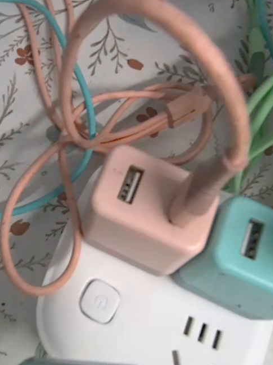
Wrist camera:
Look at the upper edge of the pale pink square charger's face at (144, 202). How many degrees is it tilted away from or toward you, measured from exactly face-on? away by 18°
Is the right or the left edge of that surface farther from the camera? right
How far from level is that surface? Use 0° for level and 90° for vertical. 2°
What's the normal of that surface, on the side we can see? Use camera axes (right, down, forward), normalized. [0.16, -0.35, -0.92]
